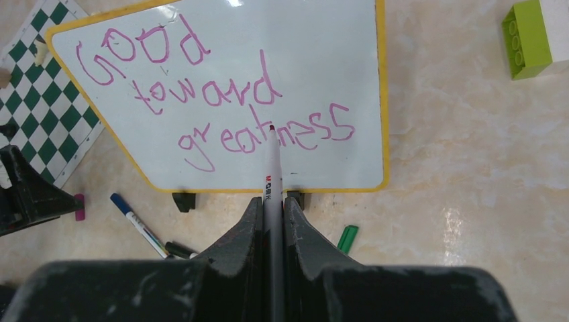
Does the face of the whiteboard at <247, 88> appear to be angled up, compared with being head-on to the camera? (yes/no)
no
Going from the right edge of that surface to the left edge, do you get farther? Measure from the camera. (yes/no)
yes
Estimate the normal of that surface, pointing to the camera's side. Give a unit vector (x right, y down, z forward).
(-0.23, 0.66, -0.72)
